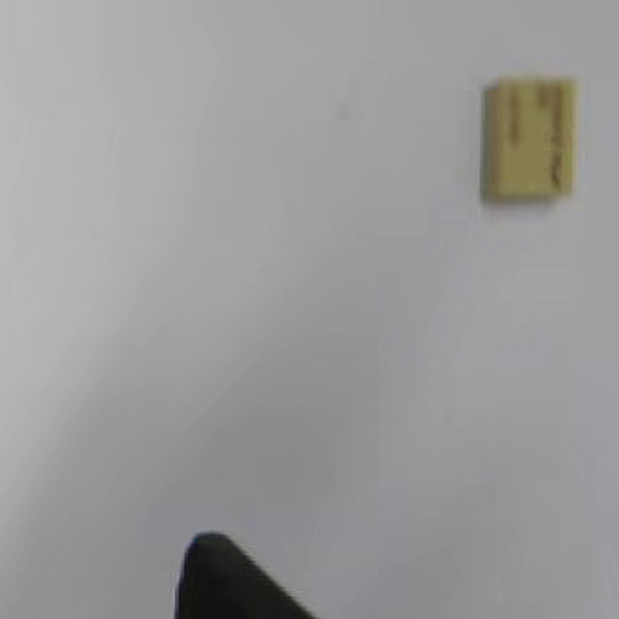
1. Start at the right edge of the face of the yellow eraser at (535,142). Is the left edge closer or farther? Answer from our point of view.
Closer.
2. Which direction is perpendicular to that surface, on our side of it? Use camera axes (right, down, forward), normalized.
(0.30, 0.02, -0.96)
